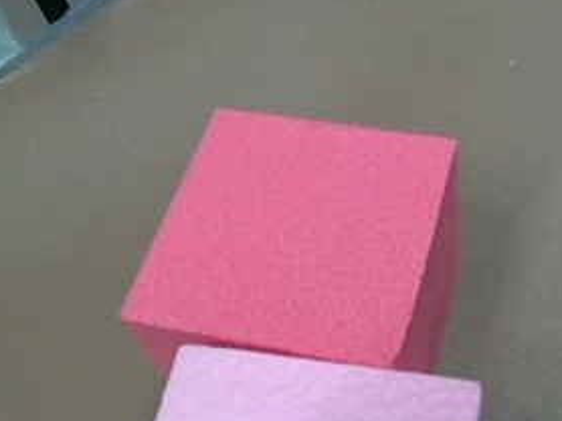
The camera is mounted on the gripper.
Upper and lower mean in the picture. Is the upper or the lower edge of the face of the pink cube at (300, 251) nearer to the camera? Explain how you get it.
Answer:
Normal (right, down, forward): (-0.21, -0.56, -0.80)
Result: the lower edge
